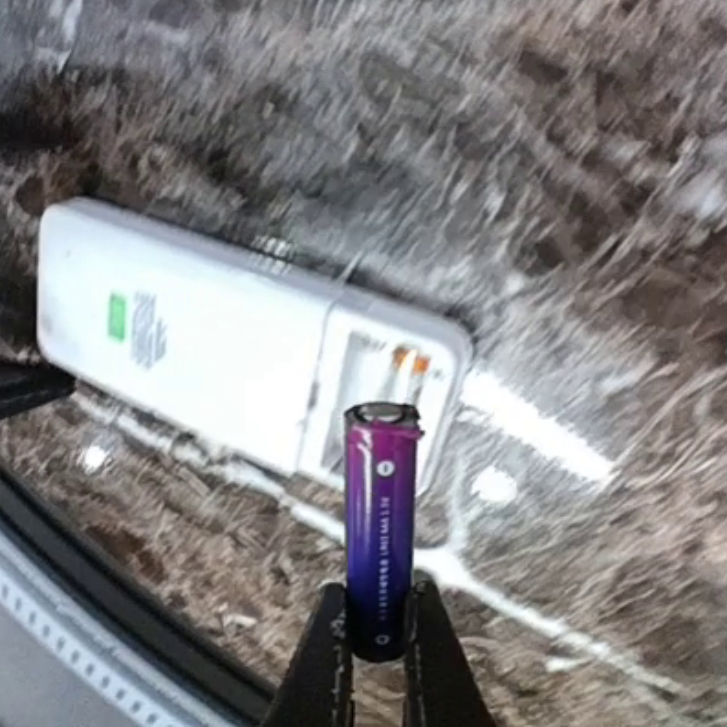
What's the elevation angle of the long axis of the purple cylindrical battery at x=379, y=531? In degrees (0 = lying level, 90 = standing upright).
4 degrees
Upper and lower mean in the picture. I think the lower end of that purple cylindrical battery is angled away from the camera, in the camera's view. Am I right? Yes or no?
yes
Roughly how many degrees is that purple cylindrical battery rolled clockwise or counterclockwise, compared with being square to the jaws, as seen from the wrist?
3 degrees clockwise
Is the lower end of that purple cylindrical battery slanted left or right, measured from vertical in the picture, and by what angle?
3 degrees left
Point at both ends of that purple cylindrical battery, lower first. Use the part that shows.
x=373, y=660 and x=385, y=402
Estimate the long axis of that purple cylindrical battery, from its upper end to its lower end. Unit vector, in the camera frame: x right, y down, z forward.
(-0.03, 0.95, 0.32)
